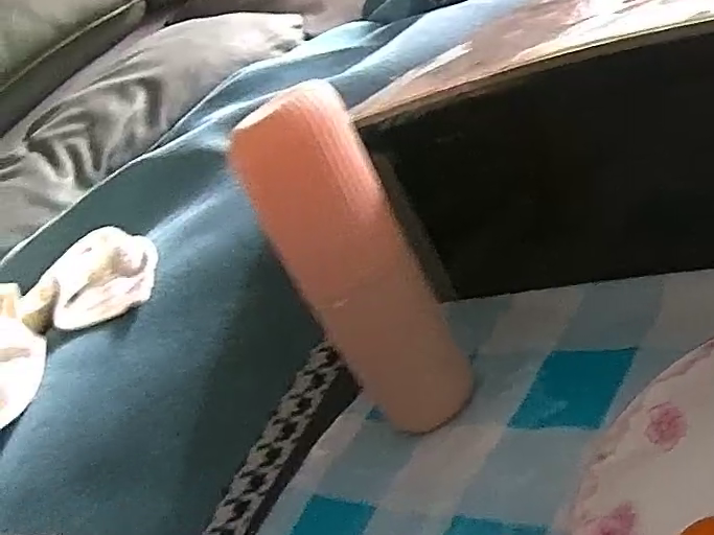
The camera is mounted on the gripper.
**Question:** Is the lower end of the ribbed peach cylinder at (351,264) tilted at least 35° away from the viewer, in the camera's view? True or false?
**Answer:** false

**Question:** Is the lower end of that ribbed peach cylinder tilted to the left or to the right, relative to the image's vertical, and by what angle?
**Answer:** 29° to the right

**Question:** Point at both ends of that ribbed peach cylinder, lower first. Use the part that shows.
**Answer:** (448,421) and (267,101)

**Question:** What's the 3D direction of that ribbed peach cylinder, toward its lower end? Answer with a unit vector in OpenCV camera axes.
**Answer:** [0.50, 0.80, 0.34]

